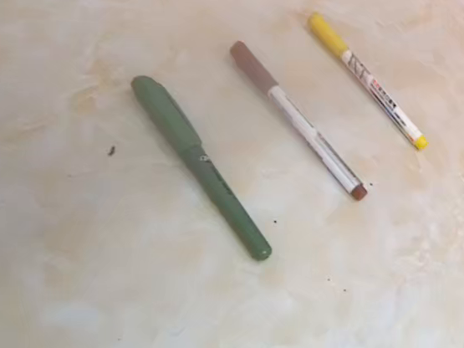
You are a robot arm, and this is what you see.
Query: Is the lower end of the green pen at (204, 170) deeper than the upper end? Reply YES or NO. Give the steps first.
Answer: Ends: lower (265, 258); upper (139, 75)
Axis, upper to lower (right, down, forward): x=0.51, y=0.77, z=-0.38
Result: NO
